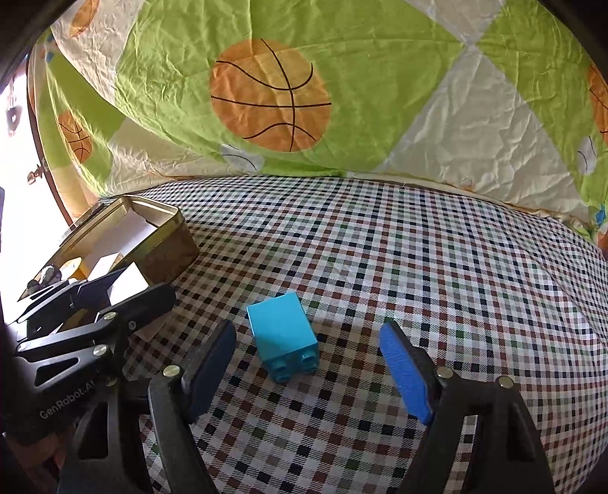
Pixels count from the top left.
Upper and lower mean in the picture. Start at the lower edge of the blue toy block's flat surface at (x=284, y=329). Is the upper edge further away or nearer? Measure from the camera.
further away
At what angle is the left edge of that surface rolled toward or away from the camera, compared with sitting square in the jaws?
away by 5 deg
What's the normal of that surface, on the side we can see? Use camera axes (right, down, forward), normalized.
x=-0.10, y=-0.76, z=-0.64
